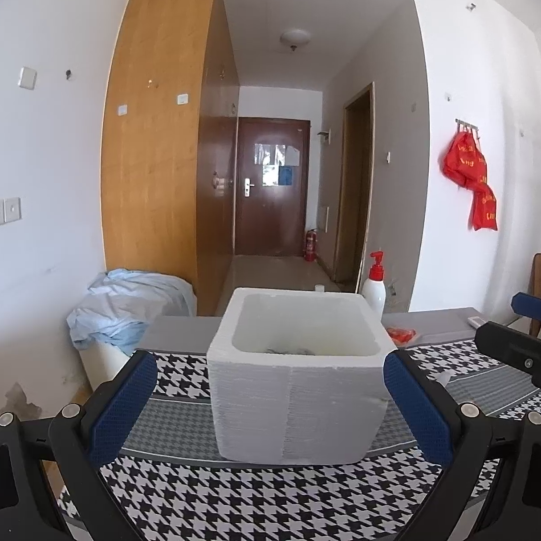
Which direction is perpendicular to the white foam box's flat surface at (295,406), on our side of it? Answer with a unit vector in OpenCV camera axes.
[-0.04, 0.30, -0.95]
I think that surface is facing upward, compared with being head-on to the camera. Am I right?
No
